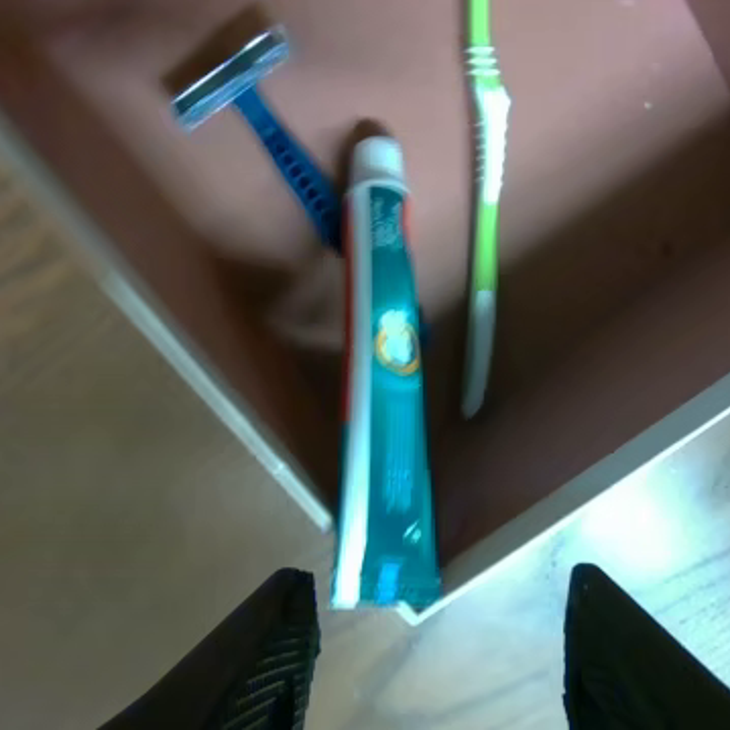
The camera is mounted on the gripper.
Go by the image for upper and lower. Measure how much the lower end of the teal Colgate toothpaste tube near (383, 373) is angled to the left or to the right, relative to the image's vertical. right by 2°
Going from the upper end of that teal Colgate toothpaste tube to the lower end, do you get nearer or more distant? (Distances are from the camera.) nearer
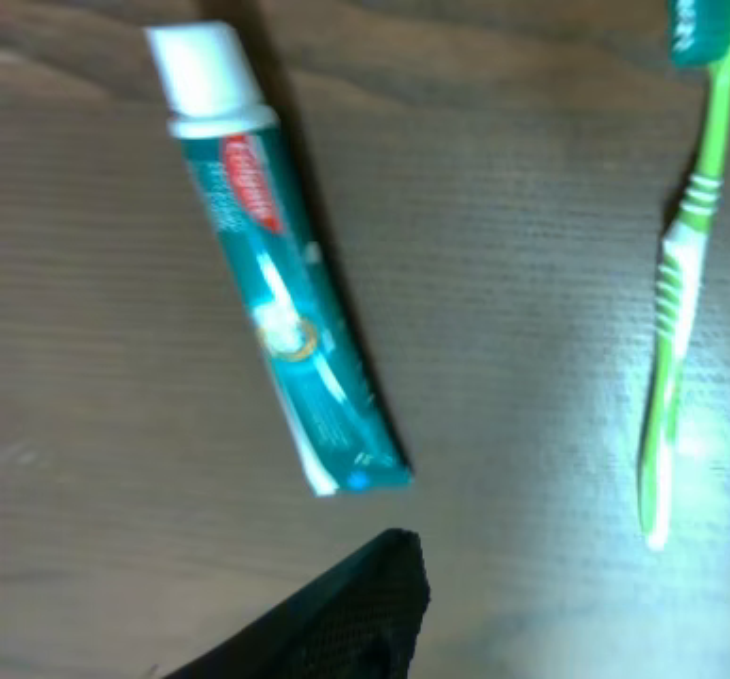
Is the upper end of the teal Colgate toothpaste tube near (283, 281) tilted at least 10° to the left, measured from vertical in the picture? yes
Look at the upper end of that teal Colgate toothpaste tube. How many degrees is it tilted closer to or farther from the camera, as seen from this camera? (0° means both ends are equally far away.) closer by 23°
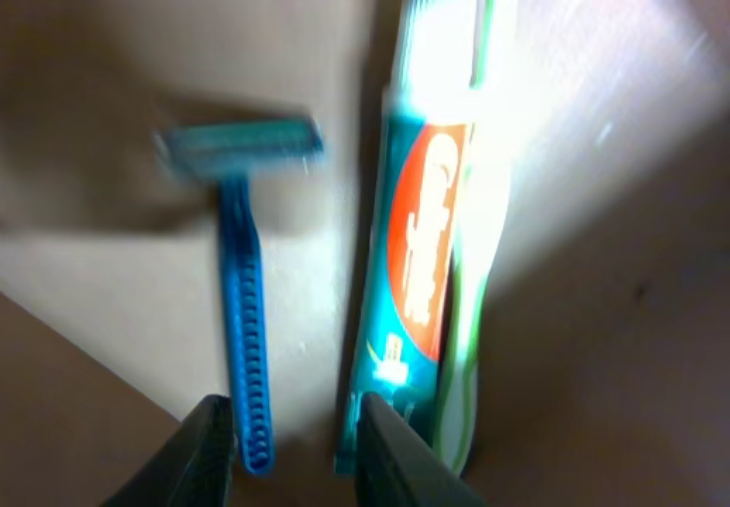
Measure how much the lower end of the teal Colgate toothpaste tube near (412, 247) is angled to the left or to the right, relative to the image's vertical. left by 7°
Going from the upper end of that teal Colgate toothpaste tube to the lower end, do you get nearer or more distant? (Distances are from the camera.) more distant
